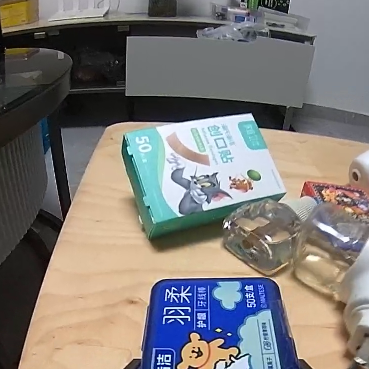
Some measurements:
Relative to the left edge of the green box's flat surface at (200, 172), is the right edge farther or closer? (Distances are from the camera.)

Farther

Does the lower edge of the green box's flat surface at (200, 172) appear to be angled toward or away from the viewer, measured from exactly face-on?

Toward the viewer

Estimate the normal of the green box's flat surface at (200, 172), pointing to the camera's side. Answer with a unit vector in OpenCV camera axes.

(0.24, -0.45, -0.86)

